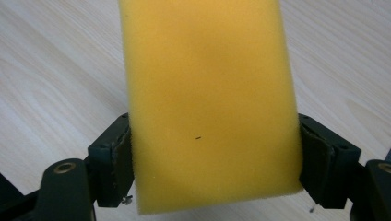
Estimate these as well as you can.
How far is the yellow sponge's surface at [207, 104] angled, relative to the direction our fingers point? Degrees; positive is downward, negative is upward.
-21
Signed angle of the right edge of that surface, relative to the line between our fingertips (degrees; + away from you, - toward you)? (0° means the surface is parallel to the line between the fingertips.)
2
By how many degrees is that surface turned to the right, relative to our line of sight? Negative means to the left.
6
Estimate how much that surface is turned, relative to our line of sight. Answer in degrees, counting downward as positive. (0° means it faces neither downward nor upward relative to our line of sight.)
-5
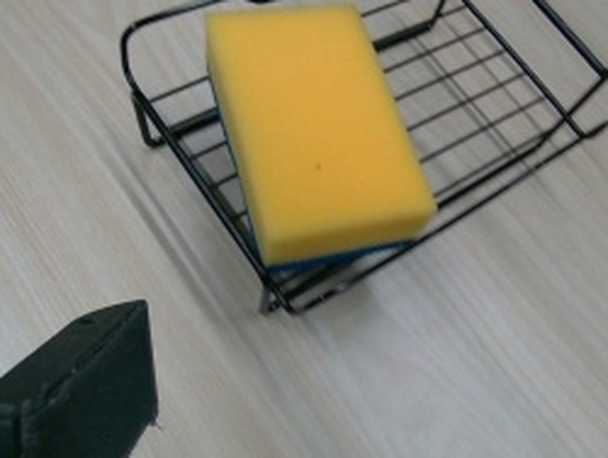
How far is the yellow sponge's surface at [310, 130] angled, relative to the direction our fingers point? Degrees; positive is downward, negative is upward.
-39
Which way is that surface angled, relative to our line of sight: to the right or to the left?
Right.
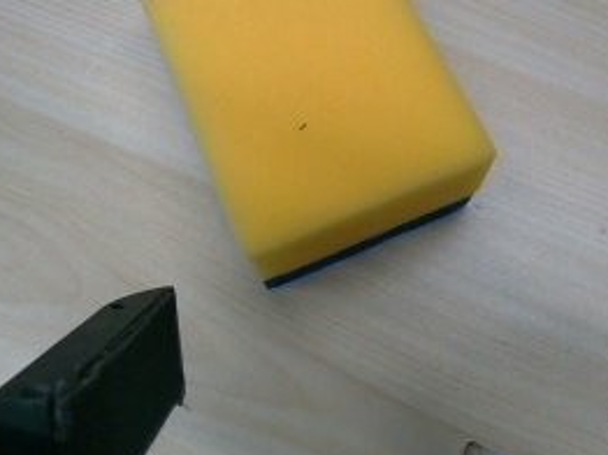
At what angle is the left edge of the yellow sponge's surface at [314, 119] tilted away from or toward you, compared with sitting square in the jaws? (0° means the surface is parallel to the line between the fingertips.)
1° away.
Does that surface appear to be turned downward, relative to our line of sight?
No.
